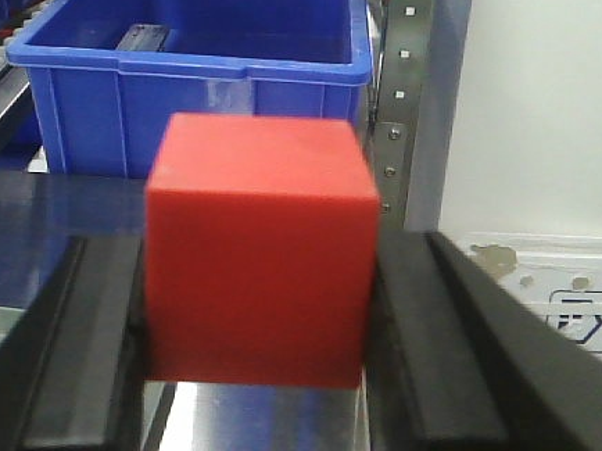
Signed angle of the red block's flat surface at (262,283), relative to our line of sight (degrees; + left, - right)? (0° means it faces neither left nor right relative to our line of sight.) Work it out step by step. Normal (right, down, forward): [0.13, 0.60, -0.79]
Result: -6
